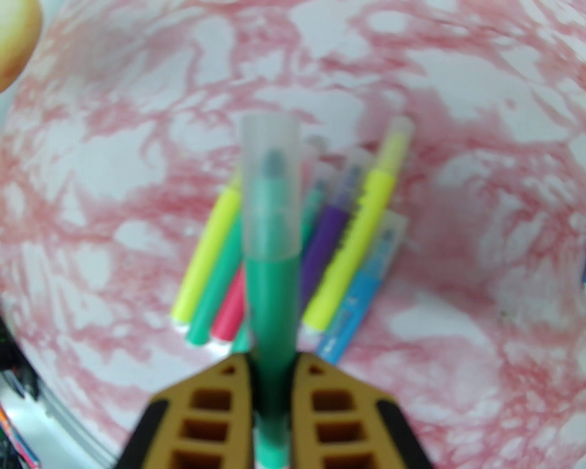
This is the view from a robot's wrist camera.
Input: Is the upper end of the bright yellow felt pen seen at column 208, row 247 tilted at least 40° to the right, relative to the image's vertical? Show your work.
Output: Ends: upper column 242, row 173; lower column 177, row 321
Result: No
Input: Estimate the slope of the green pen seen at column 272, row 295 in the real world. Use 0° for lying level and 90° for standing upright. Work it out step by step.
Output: Ends: upper column 272, row 113; lower column 273, row 468
Axis, lower to upper (right, down, forward): x=0.01, y=-0.98, z=-0.19
Up: x=-0.26, y=-0.04, z=-0.97
Result: 13°
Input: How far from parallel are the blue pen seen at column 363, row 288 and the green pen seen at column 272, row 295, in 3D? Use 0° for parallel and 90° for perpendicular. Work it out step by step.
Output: Ends: lower column 323, row 359; upper column 399, row 214
Axis, upper to lower (right, down, forward): x=-0.44, y=0.90, z=0.03
Other ends: upper column 272, row 113; lower column 273, row 468
Other axis, lower to upper: x=0.01, y=-0.98, z=-0.19
Result: 27°
